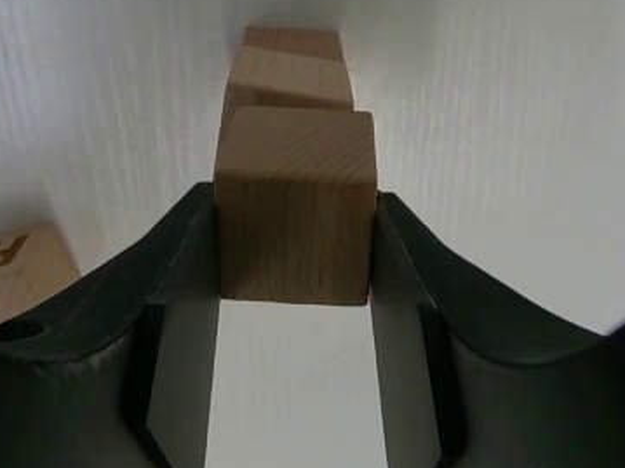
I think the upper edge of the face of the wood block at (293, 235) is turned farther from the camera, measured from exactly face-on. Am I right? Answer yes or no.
No.
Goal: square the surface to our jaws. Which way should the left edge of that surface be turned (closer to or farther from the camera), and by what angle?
Turn it 6° closer to the camera.
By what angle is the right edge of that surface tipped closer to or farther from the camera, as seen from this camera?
7° closer.
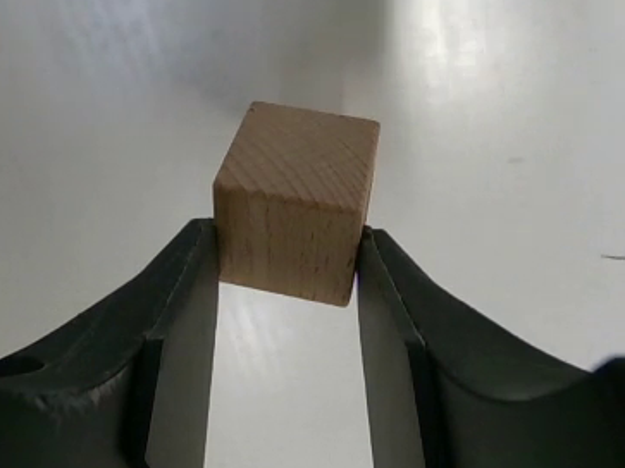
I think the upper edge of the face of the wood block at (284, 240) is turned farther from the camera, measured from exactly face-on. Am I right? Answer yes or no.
No.
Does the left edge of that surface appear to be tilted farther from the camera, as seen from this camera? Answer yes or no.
Yes.
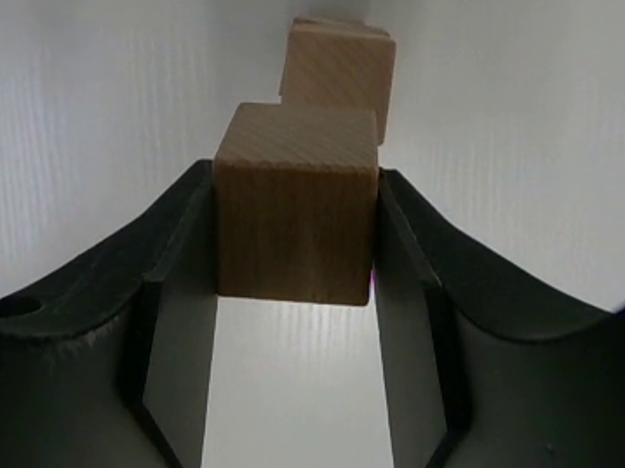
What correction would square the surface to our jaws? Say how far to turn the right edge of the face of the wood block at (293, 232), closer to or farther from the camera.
Turn it 4° farther from the camera.
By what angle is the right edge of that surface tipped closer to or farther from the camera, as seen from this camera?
5° closer.
